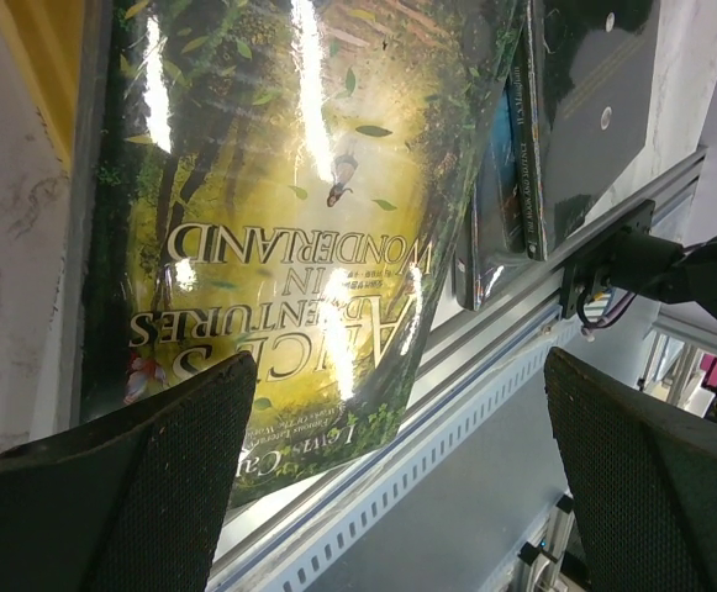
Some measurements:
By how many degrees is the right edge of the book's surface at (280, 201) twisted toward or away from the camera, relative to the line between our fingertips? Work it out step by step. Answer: Normal (right, down, forward): (0.66, 0.38, -0.65)
Line between the fingertips: (1.00, -0.01, -0.09)
Result: 46 degrees away from the camera.
